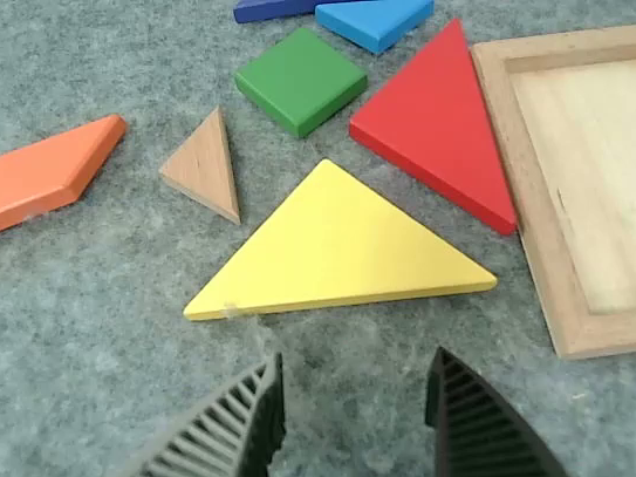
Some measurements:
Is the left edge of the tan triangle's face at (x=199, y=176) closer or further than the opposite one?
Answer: further
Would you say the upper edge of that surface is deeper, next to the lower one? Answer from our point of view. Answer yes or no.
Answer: yes
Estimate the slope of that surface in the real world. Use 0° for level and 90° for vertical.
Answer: 3°
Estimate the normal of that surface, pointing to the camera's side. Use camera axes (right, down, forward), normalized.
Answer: x=-0.12, y=-0.42, z=-0.90
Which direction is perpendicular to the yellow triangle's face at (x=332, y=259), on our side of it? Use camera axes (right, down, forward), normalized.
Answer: x=-0.09, y=-0.49, z=-0.87
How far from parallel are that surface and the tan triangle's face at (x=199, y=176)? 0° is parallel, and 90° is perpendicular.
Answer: 5°
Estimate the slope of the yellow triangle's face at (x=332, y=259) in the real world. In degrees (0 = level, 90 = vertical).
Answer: 4°
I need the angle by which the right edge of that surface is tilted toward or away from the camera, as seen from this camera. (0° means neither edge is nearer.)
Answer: toward the camera by 4°
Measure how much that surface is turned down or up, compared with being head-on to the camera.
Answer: up by 27°
